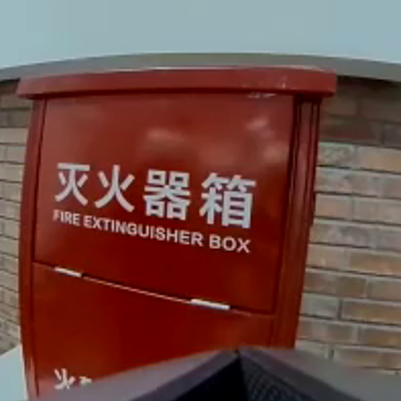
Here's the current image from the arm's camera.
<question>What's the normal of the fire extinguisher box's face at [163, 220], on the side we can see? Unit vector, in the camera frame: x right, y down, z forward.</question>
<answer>[-0.33, 0.05, -0.94]</answer>
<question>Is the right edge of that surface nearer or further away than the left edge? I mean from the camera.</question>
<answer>nearer</answer>
